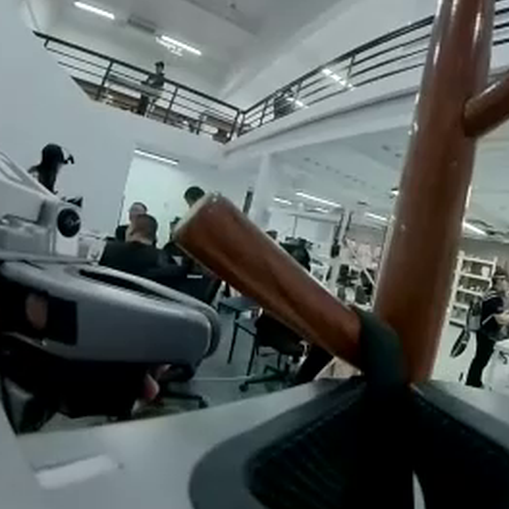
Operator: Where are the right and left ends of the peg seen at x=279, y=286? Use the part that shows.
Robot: x=370, y=351 and x=188, y=212
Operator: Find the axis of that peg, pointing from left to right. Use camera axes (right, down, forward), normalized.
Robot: (0.75, 0.62, 0.24)
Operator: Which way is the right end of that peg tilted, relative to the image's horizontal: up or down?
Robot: down
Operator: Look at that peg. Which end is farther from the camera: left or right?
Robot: right
